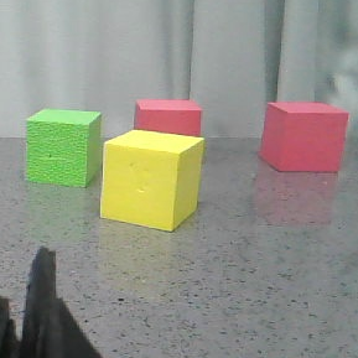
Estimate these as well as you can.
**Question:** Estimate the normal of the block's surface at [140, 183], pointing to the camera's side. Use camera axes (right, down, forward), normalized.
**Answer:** (-0.30, 0.25, -0.92)

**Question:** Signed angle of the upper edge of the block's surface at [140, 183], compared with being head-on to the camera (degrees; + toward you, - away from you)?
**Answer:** 16

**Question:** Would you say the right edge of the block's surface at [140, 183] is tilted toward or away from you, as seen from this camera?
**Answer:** toward me

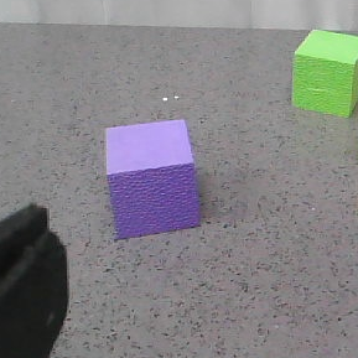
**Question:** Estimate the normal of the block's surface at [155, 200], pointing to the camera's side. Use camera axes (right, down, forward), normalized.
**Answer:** (0.13, 0.60, -0.79)

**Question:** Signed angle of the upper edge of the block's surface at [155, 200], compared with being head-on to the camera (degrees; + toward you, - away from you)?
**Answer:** 39

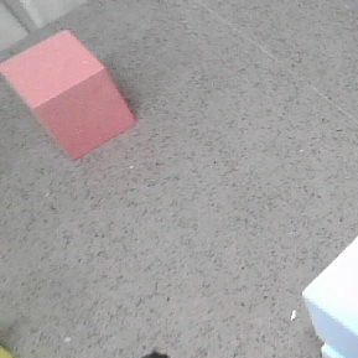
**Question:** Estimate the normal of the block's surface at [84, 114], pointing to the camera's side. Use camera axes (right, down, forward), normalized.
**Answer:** (0.49, 0.60, -0.64)

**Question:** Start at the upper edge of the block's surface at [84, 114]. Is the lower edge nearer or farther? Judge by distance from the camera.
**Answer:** farther

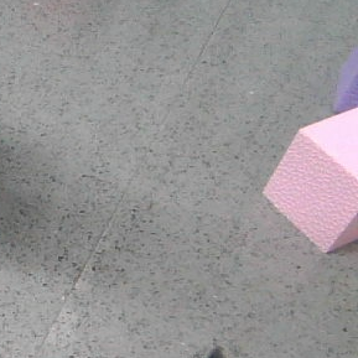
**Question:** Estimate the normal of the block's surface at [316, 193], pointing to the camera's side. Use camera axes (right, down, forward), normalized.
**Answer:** (-0.75, 0.31, -0.58)

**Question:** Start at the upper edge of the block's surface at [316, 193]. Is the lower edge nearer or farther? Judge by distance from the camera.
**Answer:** farther

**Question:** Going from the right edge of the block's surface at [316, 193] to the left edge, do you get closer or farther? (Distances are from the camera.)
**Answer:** farther

